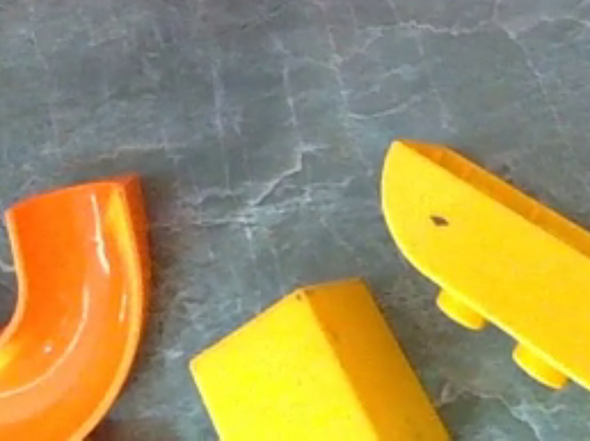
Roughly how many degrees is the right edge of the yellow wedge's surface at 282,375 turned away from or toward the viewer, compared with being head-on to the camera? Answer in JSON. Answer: {"direction": "toward", "degrees": 28}
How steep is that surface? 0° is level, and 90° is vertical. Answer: 1°
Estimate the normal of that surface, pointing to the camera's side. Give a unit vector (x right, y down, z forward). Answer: (-0.44, 0.02, -0.90)
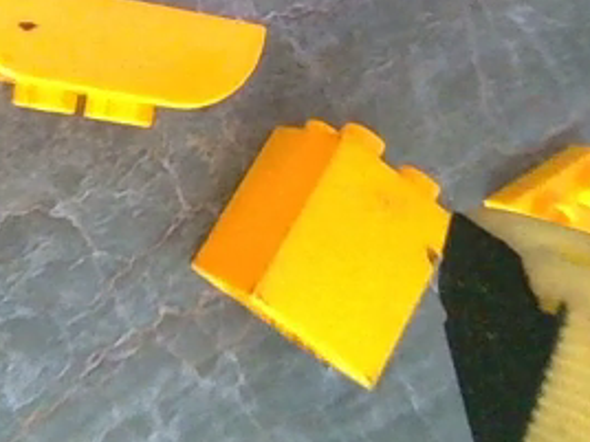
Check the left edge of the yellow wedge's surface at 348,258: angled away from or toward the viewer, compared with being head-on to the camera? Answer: toward
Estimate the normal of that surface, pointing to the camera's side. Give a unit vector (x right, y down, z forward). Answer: (0.46, 0.13, -0.88)
